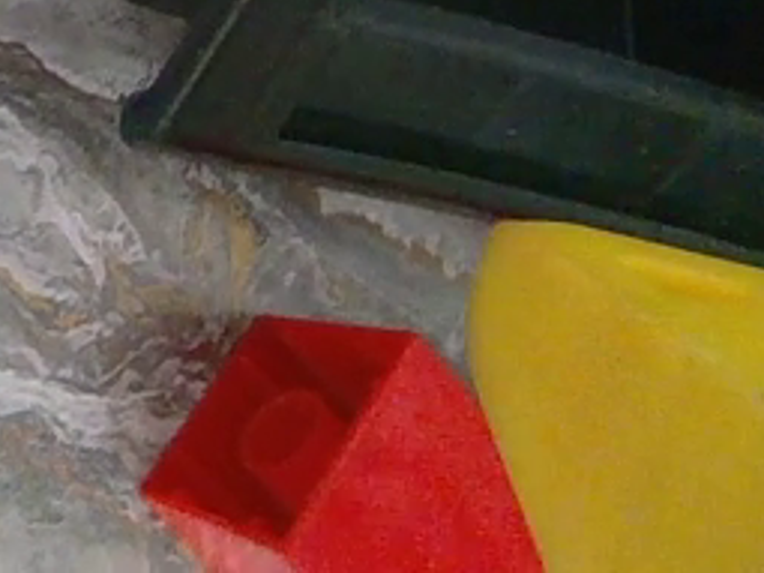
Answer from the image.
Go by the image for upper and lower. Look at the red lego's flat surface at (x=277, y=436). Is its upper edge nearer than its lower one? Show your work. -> Normal (right, down, forward): x=-0.58, y=-0.65, z=-0.49
Result: no
